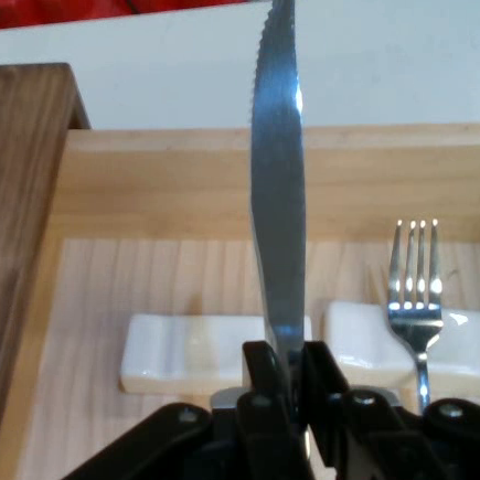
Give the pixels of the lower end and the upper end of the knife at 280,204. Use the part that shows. 287,396 and 274,0
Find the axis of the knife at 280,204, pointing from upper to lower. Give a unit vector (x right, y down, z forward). [0.05, 0.99, 0.13]
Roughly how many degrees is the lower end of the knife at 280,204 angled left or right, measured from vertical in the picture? Right by 2 degrees.
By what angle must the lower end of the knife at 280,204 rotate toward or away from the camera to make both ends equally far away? Turn it toward the camera by 5 degrees.
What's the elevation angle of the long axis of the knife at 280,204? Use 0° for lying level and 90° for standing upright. 41 degrees.
